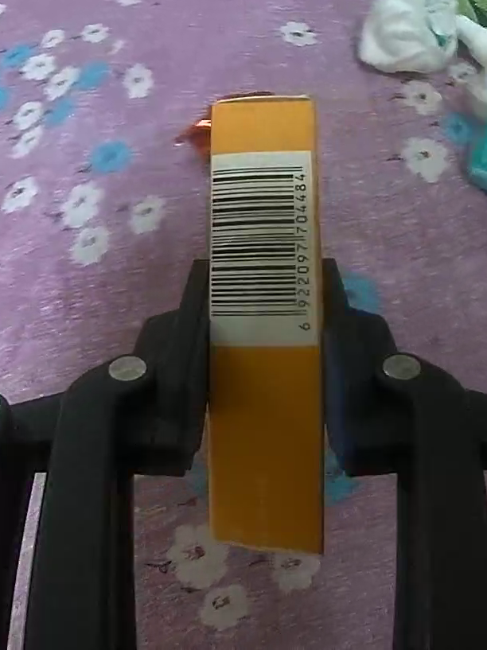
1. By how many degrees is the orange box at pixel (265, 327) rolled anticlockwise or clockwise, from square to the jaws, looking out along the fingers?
0°
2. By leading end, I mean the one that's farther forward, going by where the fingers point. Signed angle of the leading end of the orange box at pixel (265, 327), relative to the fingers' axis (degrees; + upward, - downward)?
58
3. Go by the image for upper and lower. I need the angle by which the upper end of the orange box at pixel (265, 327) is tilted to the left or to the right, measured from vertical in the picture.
0°
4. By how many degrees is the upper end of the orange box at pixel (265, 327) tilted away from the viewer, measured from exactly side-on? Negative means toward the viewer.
-6
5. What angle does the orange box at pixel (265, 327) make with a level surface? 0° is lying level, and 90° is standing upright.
21°
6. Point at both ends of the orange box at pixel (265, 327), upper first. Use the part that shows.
(265, 94) and (265, 555)
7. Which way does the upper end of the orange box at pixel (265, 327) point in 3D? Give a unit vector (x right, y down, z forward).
[0.00, -1.00, -0.07]
